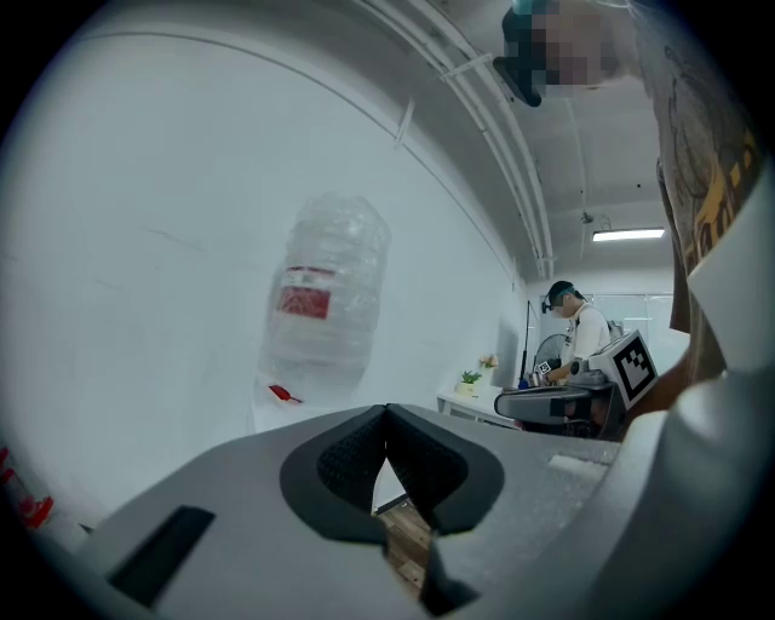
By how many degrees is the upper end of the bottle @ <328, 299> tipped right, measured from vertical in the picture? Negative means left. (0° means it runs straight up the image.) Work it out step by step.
Ends: upper <352, 195>; lower <313, 405>
Result: 11
